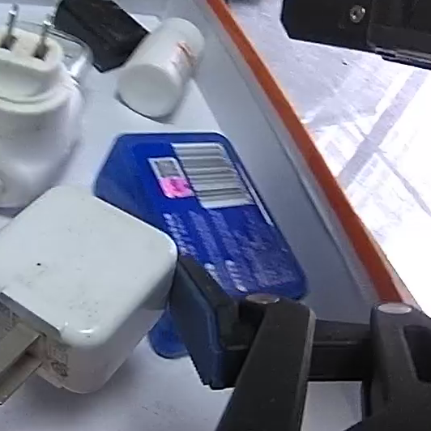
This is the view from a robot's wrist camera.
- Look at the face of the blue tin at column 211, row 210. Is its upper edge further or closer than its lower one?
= further
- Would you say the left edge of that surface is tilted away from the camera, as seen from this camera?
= no
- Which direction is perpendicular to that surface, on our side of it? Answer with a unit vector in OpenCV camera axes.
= [0.37, -0.63, -0.68]
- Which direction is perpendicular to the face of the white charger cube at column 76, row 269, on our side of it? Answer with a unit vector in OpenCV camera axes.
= [0.16, -0.70, -0.70]
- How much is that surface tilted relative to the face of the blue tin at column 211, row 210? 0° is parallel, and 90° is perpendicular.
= 13°
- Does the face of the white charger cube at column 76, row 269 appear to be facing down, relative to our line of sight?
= no
